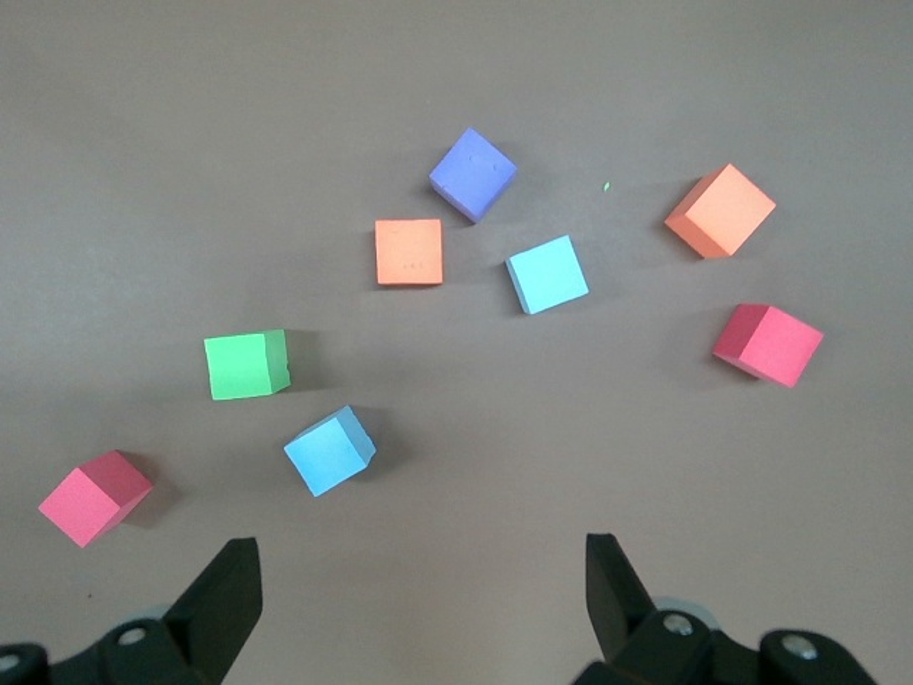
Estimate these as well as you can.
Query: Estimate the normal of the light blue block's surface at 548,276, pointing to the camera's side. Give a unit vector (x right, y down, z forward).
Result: (-0.02, 0.06, -1.00)
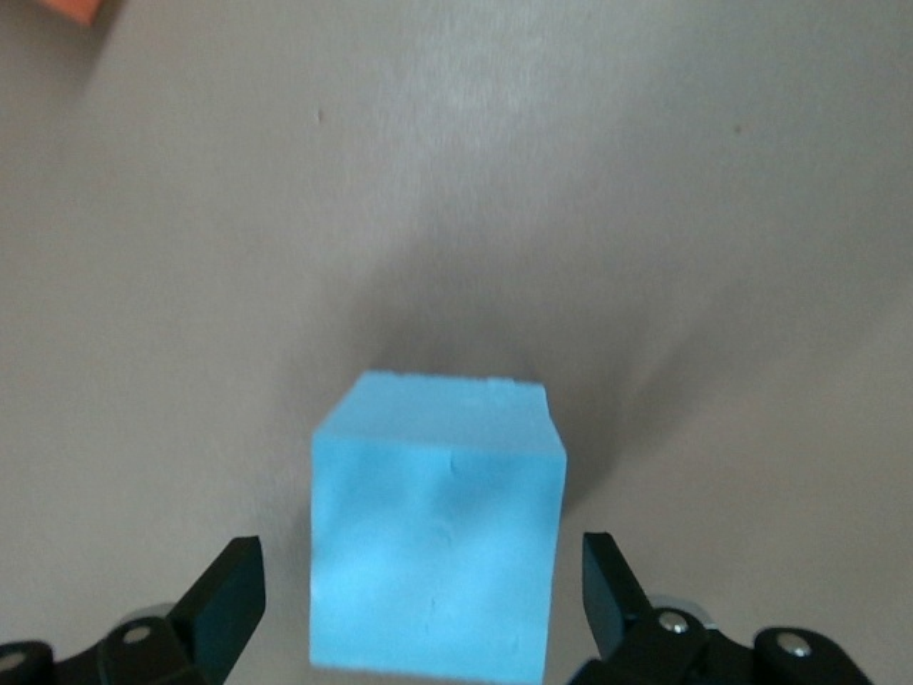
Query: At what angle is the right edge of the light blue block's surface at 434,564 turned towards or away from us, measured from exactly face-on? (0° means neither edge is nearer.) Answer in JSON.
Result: {"direction": "towards", "degrees": 6}
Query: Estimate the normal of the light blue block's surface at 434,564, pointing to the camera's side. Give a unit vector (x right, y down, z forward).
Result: (-0.05, 0.17, -0.98)
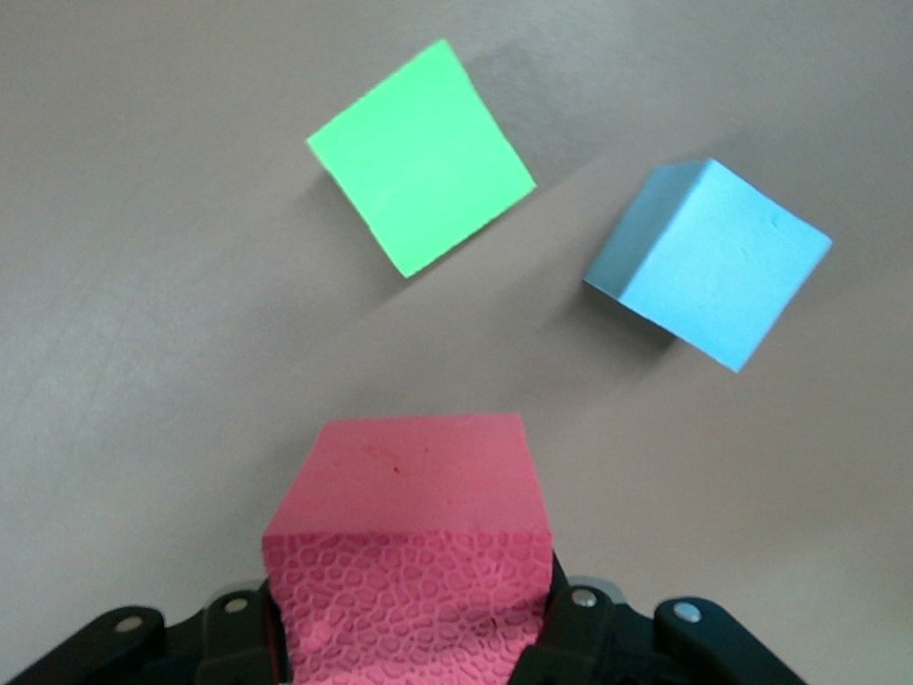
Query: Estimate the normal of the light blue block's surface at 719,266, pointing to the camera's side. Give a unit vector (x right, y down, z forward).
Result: (0.03, 0.25, -0.97)
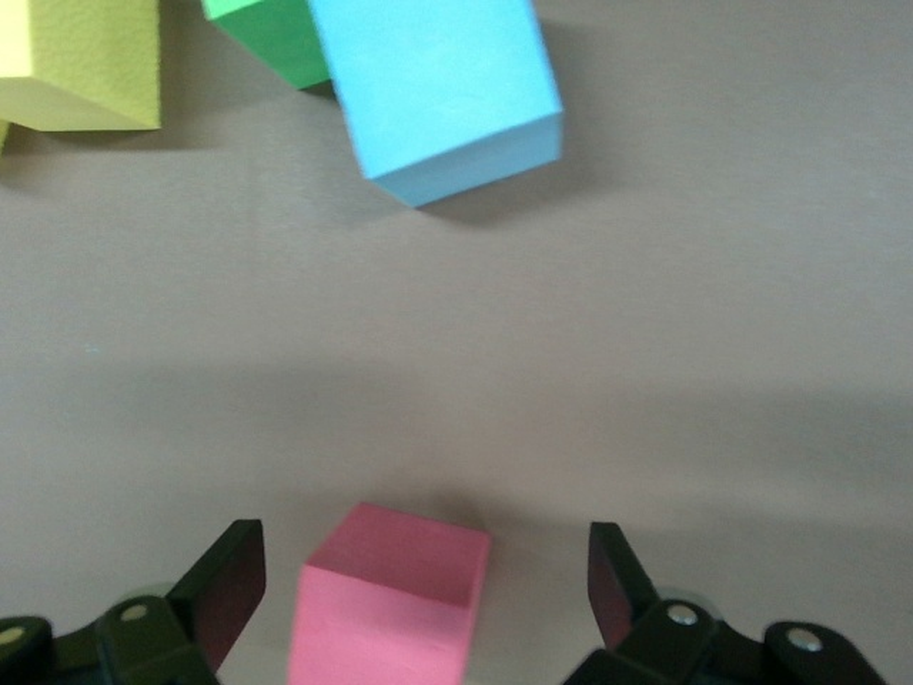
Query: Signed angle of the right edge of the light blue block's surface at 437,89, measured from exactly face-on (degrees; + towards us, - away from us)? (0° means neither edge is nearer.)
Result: 11
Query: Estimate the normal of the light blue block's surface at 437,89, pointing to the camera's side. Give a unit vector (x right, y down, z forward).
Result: (-0.15, 0.12, -0.98)
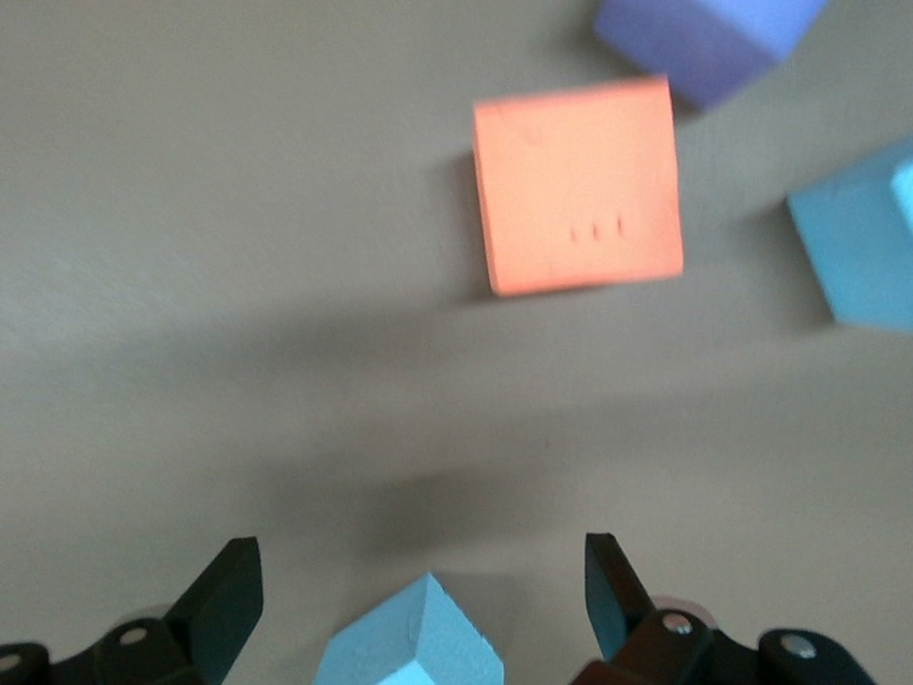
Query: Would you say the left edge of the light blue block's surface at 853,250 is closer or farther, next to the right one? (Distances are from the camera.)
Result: farther
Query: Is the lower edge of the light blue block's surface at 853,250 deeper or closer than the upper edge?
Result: deeper
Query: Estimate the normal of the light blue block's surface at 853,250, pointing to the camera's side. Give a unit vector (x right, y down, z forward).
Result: (-0.90, 0.42, 0.11)
